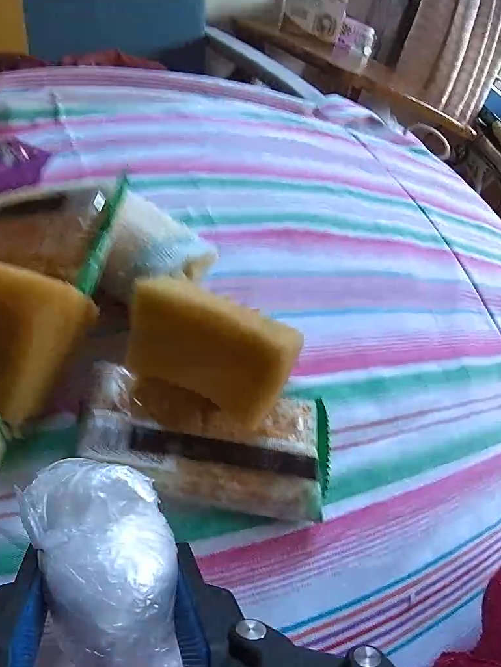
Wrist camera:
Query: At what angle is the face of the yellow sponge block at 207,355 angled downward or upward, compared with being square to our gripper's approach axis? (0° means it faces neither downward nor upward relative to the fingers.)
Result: 5 degrees down
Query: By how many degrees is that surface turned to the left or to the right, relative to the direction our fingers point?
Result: 36 degrees left
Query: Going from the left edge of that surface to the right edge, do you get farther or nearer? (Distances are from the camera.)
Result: nearer
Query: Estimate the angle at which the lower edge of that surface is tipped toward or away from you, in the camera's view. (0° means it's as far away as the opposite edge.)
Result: 5 degrees away
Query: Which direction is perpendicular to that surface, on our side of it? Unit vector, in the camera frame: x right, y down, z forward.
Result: (-0.26, 0.03, -0.96)
